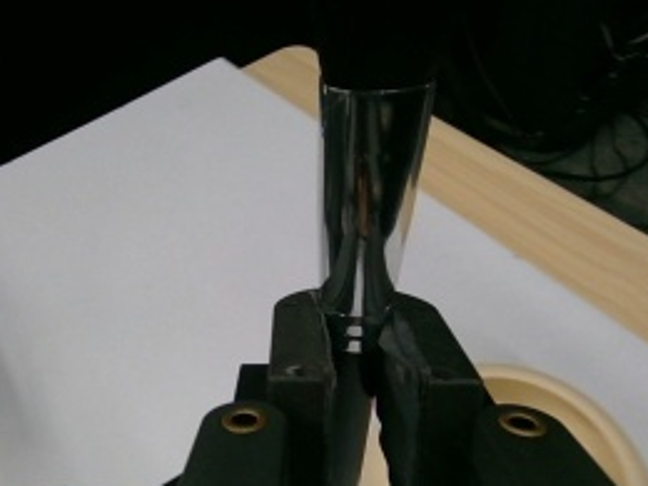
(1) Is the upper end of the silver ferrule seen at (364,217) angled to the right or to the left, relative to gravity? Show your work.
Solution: Ends: upper (379,79); lower (350,345)
Axis, lower to upper (right, down, forward): x=0.05, y=-0.85, z=-0.53
Up: x=-0.11, y=-0.68, z=-0.73
Result: To the right
